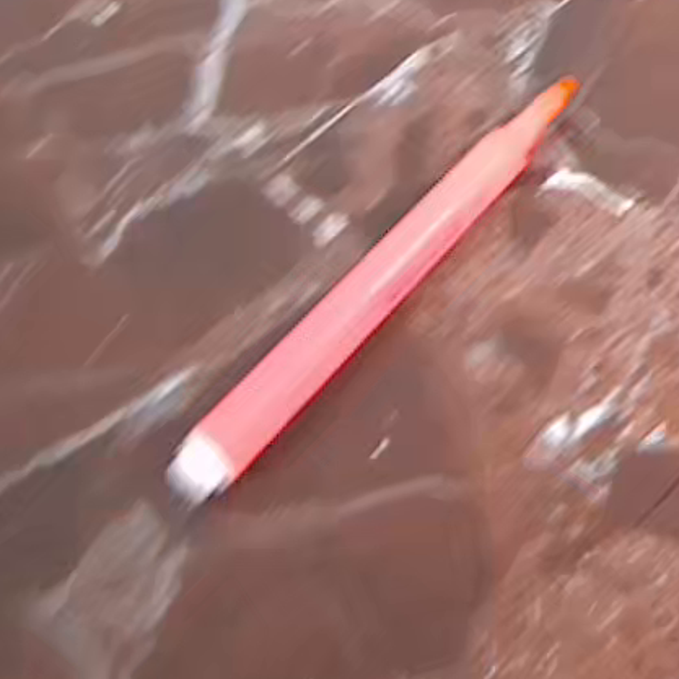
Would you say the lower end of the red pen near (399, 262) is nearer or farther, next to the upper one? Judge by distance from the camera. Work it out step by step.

Ends: lower (178, 492); upper (573, 79)
Axis, upper to lower (right, down, forward): (-0.69, 0.70, -0.19)
Result: Nearer.

